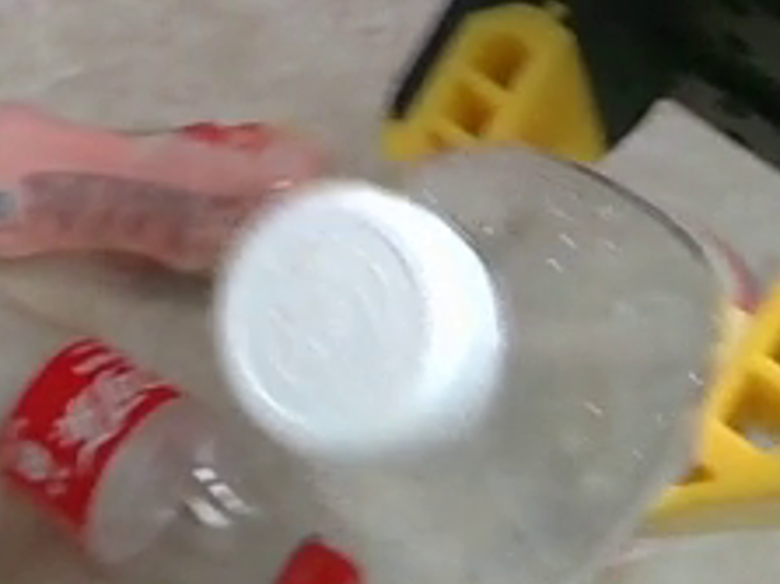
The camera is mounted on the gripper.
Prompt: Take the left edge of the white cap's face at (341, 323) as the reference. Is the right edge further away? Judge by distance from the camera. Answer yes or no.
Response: no

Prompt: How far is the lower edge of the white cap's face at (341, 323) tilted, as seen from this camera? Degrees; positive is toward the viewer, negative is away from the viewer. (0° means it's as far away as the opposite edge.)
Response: 6

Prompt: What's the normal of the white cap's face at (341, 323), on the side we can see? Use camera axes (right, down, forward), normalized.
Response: [-0.27, -0.12, -0.96]

